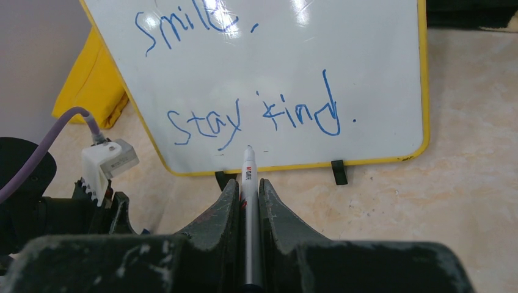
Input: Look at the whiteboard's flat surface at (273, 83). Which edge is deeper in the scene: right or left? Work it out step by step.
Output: Normal (right, down, forward): (-0.33, 0.47, -0.82)
Result: The left edge
